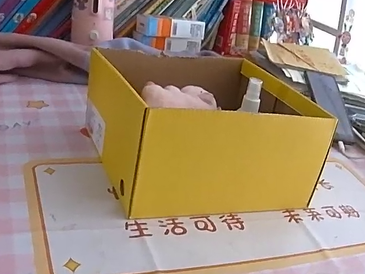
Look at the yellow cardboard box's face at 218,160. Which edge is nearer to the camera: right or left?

The left edge

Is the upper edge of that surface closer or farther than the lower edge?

Closer

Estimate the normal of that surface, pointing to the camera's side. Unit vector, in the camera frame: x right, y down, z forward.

[0.38, 0.46, -0.80]

